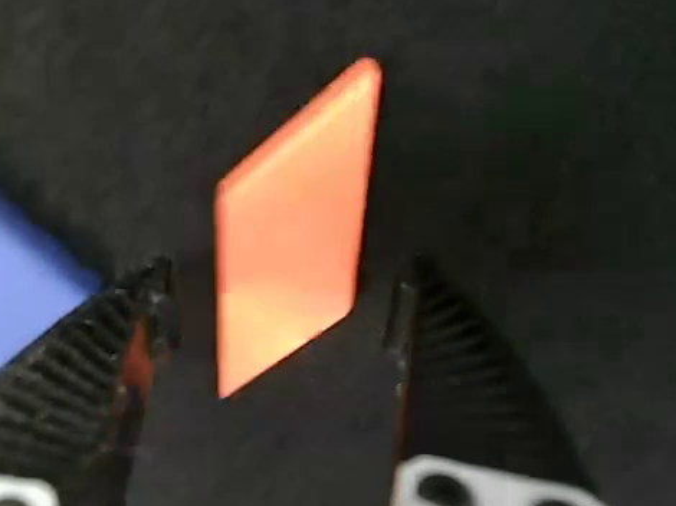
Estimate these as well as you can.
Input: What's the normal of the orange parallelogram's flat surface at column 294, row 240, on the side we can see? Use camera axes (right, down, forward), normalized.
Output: (0.11, 0.56, -0.82)
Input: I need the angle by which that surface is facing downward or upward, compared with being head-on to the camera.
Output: 33° down.
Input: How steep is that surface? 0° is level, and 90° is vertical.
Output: 1°.
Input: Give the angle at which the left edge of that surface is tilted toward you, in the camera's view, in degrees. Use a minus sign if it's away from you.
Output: 4
